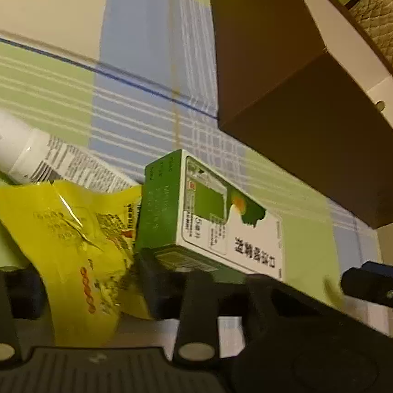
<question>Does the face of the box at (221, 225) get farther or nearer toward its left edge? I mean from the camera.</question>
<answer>Nearer</answer>
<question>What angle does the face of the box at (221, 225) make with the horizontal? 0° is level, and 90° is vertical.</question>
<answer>8 deg</answer>
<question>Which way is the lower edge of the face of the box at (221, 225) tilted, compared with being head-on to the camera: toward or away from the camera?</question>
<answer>Toward</answer>
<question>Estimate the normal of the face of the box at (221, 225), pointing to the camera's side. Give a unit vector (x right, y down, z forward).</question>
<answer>[0.75, -0.28, -0.60]</answer>
